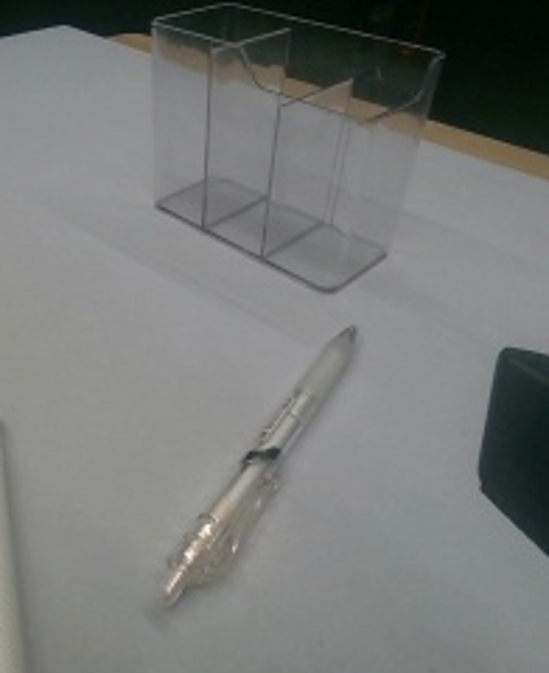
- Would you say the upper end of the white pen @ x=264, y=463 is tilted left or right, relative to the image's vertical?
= right
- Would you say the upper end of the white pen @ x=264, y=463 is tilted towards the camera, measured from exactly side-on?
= no
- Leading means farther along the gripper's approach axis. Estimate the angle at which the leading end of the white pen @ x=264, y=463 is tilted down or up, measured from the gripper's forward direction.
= 23° up
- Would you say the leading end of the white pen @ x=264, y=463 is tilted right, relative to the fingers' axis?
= yes
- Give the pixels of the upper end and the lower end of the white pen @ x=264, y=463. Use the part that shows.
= x=354, y=326 and x=170, y=605
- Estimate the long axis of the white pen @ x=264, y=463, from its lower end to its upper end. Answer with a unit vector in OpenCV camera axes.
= [0.43, -0.54, 0.72]
